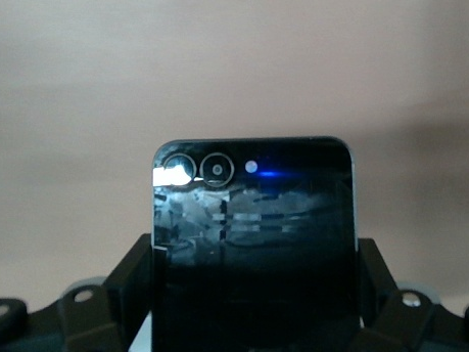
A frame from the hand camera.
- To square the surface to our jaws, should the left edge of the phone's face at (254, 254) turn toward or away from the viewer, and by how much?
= turn it 1° toward the viewer
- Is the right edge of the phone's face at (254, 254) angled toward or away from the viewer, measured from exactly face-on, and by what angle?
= 5° toward the viewer
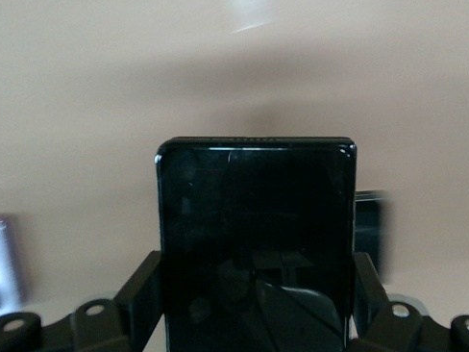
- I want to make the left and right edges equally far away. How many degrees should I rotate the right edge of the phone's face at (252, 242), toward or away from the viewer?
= turn it 9° away from the viewer
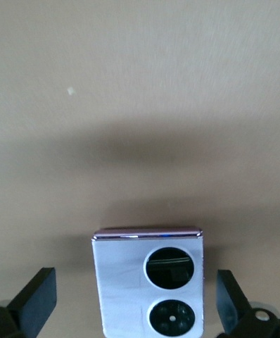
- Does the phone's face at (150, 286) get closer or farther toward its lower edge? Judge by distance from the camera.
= farther
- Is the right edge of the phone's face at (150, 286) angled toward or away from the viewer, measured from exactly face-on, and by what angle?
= 6° toward the viewer
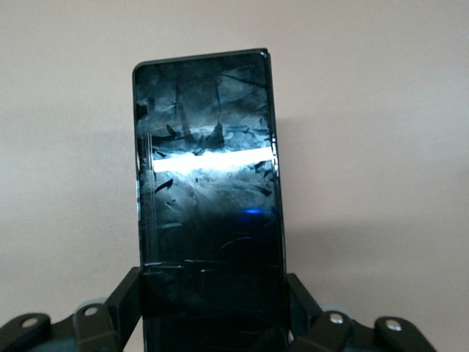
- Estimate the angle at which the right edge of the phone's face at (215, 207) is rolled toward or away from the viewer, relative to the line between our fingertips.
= 5° toward the viewer
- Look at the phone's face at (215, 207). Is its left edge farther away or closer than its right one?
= farther away
